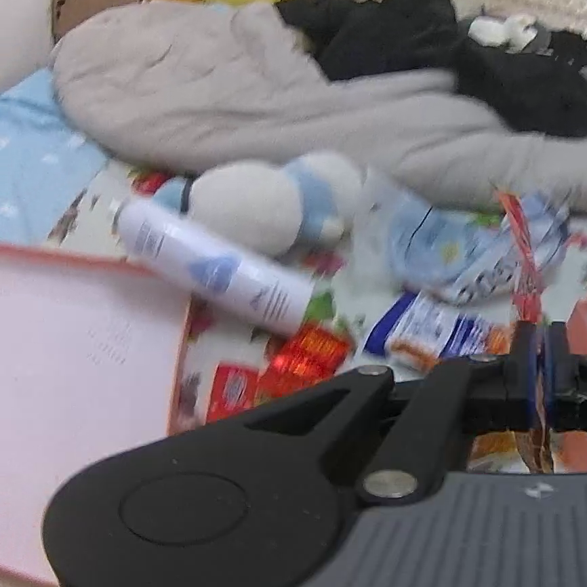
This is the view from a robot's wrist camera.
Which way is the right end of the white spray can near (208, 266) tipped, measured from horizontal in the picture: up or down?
Down.

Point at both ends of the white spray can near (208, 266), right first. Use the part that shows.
(307, 317) and (114, 209)

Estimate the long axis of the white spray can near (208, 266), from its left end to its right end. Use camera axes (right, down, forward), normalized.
[0.91, 0.42, 0.01]

